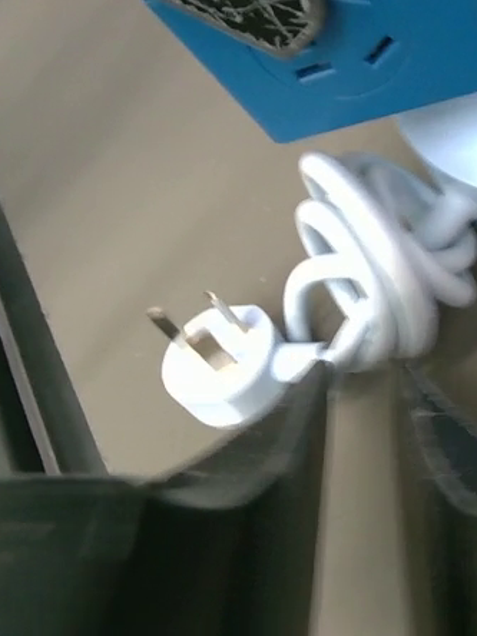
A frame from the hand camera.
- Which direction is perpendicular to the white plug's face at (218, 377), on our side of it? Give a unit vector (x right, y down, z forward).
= [-0.52, -0.33, -0.79]
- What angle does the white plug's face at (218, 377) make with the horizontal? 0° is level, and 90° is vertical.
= 8 degrees
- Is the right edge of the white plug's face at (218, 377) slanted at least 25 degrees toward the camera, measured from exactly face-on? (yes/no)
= yes
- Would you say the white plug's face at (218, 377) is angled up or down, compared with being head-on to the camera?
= up
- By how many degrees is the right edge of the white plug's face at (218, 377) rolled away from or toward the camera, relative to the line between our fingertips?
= 20 degrees toward
